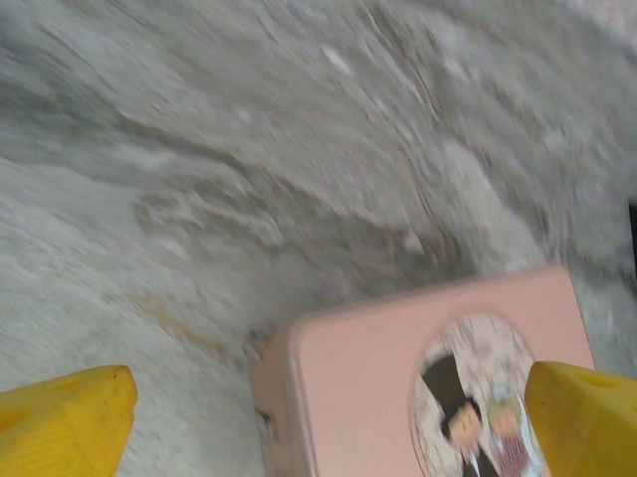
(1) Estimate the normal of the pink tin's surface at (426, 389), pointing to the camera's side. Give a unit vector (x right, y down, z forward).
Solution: (0.44, -0.22, -0.87)
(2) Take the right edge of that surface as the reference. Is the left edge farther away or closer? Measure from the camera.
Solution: closer
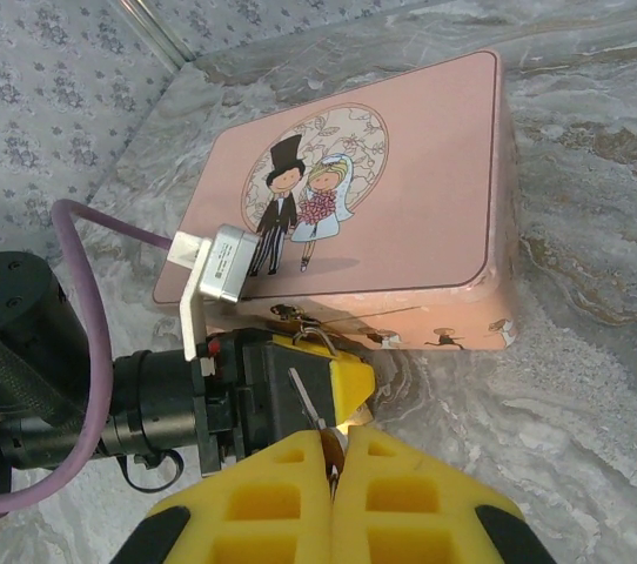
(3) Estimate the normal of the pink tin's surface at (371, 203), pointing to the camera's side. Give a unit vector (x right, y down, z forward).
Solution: (-0.50, -0.45, -0.74)
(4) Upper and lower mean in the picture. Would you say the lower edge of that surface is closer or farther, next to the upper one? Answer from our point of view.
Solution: closer
